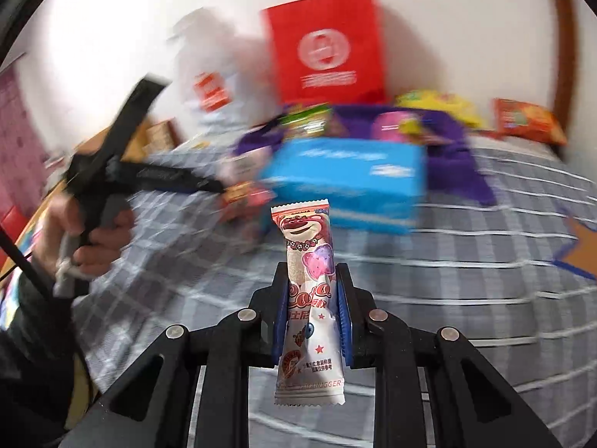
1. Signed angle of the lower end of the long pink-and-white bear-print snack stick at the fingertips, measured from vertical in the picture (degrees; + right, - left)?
2
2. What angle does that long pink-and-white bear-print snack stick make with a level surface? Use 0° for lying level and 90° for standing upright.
5 degrees.
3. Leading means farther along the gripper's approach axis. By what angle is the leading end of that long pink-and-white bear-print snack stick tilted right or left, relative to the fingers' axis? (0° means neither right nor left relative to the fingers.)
Left by 2 degrees.
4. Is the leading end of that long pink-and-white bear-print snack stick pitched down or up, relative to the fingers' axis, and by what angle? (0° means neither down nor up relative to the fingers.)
Up by 32 degrees.
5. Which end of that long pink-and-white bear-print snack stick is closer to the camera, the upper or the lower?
The lower end.
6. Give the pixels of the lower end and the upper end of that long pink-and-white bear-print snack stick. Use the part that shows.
<314, 405> and <307, 200>
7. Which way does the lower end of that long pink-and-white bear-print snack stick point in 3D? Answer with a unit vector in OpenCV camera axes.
[-0.01, 0.77, -0.63]
